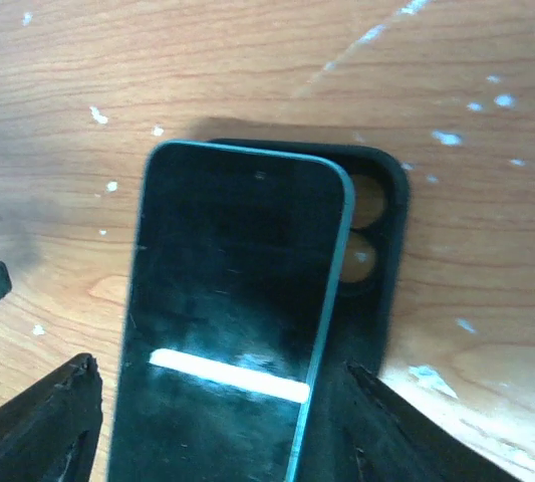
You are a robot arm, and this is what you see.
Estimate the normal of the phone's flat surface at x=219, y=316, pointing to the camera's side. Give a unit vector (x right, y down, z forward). x=-0.29, y=0.08, z=-0.95
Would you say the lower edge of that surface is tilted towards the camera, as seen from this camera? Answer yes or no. No.
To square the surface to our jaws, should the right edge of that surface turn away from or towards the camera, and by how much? Turn it away from the camera by 23°.
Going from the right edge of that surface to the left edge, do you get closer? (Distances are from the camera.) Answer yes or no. No.
